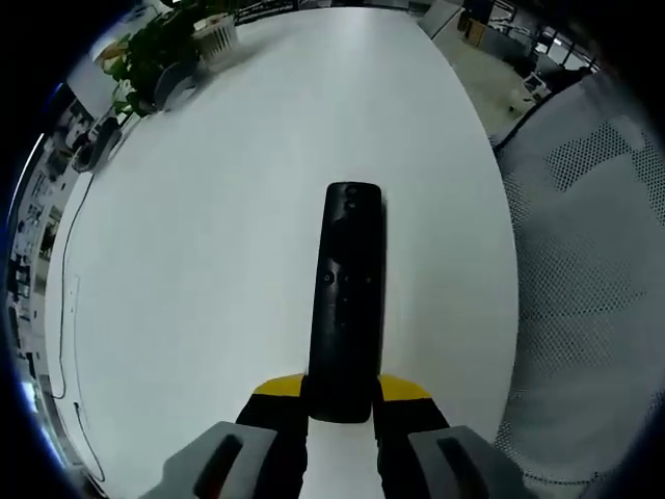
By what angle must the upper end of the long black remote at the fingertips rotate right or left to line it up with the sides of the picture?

Turn it left by 4°.

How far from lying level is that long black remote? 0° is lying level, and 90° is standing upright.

1°.

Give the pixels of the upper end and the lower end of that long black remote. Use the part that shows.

(x=356, y=182) and (x=337, y=422)

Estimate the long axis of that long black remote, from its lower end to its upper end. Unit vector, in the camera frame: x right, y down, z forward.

(0.09, -0.95, 0.29)

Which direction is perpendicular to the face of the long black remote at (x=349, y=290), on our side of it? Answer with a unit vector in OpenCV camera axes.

(-0.04, -0.30, -0.95)

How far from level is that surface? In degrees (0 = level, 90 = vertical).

3°.

